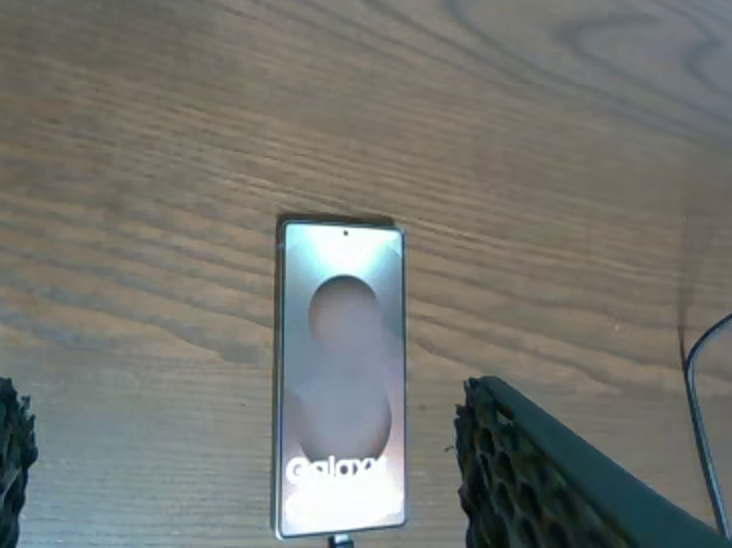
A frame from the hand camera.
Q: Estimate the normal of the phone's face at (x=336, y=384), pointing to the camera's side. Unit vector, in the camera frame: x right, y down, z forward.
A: (0.52, -0.03, -0.85)
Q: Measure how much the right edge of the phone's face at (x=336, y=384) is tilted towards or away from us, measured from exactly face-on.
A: away by 29 deg
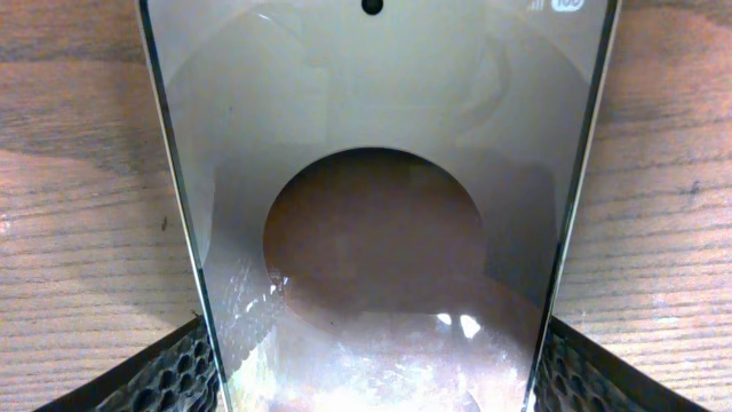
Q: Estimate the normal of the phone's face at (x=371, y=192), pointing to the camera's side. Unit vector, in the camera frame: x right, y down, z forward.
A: (-0.02, 0.37, -0.93)
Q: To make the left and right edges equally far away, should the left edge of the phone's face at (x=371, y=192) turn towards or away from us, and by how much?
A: 0 deg
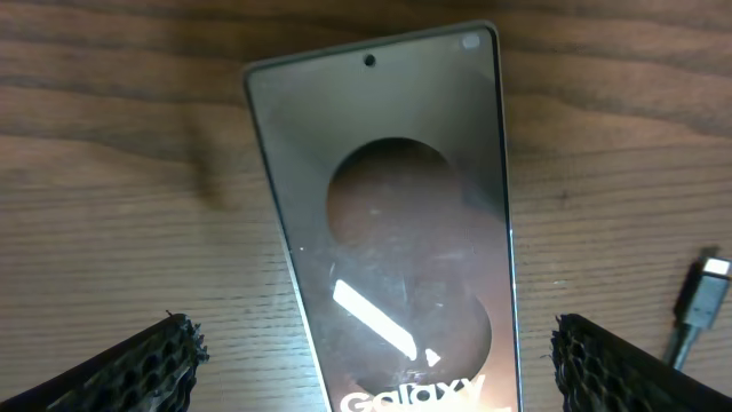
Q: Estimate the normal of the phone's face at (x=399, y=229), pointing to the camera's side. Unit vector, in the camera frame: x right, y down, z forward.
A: (0.06, 0.28, -0.96)
